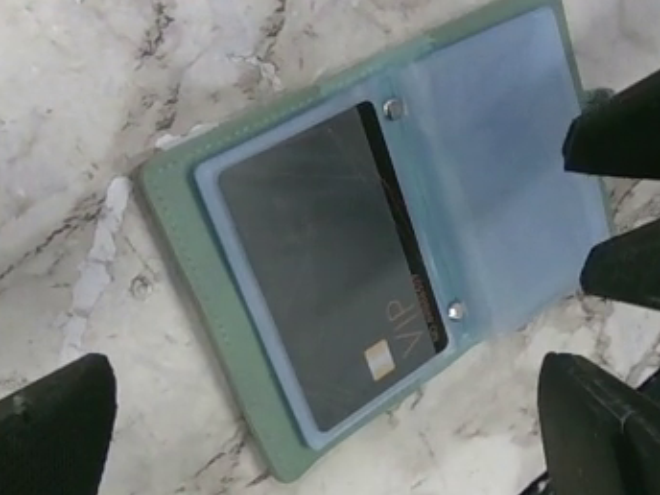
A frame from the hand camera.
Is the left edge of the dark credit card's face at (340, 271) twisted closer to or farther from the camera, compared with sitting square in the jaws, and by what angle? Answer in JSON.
{"direction": "closer", "degrees": 33}
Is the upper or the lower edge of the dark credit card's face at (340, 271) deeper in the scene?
The lower edge.
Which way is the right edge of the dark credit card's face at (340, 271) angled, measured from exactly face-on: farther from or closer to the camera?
Farther.
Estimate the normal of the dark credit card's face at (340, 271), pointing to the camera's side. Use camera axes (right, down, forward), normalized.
(0.52, 0.13, -0.85)
